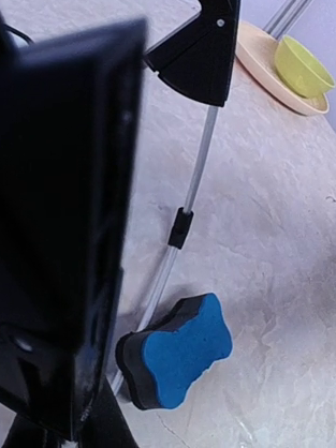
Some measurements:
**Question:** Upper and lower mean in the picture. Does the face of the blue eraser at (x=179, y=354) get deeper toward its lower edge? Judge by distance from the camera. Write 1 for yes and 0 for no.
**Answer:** 0

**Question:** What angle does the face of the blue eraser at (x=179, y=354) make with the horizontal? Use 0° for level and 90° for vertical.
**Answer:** 10 degrees.

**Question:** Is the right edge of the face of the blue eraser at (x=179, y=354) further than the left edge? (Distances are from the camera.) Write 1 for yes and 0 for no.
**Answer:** 1

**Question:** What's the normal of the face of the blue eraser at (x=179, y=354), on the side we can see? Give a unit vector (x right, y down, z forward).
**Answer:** (0.68, -0.43, -0.59)

